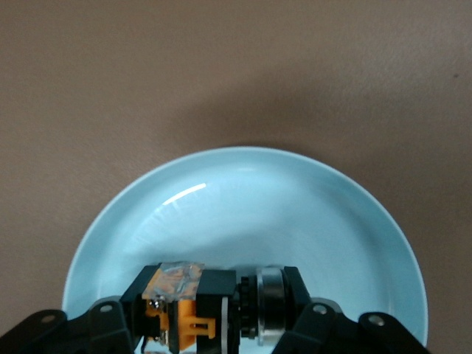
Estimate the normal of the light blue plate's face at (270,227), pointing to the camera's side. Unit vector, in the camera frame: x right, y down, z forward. x=-0.03, y=0.15, z=-0.99
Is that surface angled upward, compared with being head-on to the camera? No
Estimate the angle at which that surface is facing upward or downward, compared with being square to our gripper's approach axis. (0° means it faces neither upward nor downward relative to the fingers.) Down by 4 degrees
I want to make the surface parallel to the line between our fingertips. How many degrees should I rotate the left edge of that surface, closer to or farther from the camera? Turn it closer to the camera by 1 degree
